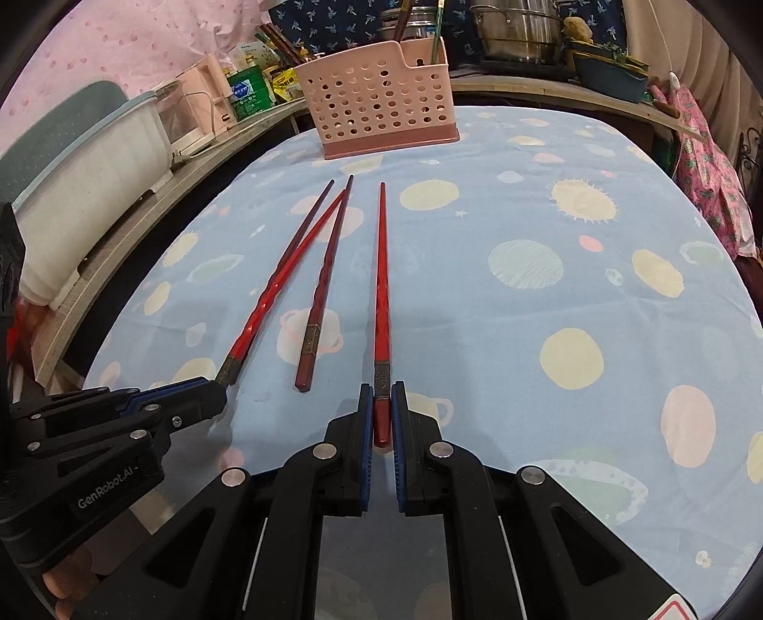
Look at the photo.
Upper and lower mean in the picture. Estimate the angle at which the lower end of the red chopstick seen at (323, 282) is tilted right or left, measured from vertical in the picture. 13° left
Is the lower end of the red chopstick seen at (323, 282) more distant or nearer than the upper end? nearer
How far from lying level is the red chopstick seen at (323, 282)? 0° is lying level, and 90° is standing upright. 0°
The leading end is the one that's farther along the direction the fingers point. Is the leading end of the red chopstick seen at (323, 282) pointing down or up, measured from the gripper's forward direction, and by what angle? 38° up
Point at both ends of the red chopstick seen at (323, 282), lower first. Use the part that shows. (301, 391) and (352, 175)
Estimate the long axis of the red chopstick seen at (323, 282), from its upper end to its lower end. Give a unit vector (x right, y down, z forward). [-0.04, 0.77, -0.63]
